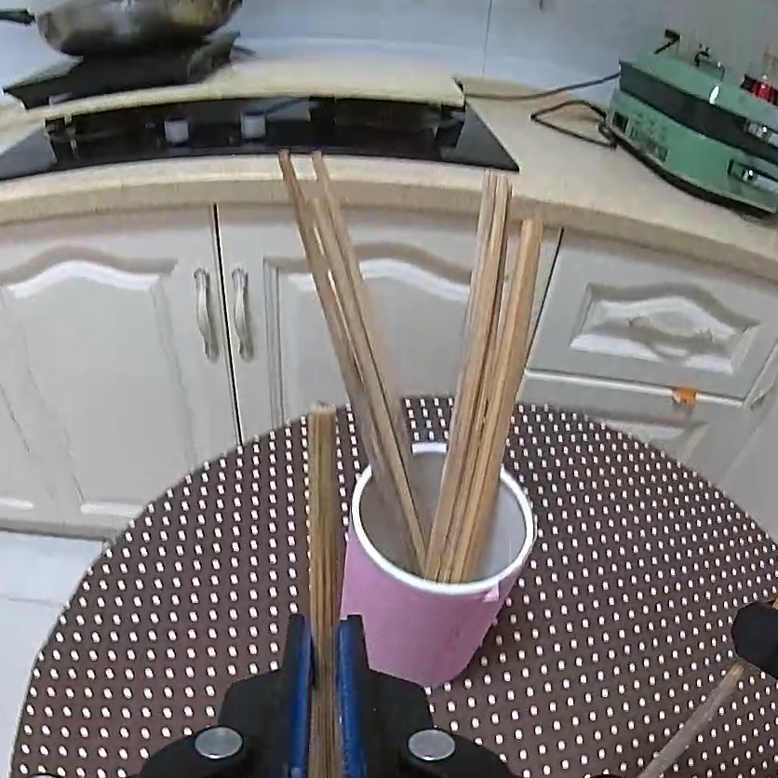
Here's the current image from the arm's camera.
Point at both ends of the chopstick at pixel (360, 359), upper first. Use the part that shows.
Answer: (295, 148) and (417, 572)
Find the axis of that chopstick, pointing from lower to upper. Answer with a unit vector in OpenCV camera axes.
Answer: (-0.24, -0.91, -0.33)
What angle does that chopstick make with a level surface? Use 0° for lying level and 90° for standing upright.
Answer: 62°
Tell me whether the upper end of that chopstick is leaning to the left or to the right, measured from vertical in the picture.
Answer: left
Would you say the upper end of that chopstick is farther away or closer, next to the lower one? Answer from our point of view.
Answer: closer
